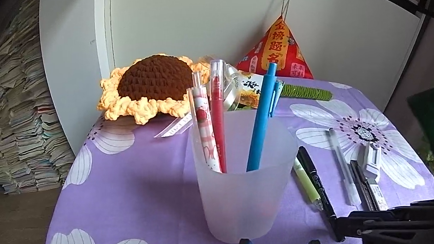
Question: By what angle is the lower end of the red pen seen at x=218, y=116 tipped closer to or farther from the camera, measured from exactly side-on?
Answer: 4° farther from the camera.

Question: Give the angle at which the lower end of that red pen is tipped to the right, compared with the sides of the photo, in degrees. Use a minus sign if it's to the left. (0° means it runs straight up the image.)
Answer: 4

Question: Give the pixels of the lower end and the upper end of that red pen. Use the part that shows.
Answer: x=223, y=172 and x=215, y=59

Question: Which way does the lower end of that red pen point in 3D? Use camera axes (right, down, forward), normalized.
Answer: x=0.09, y=0.99, z=0.10

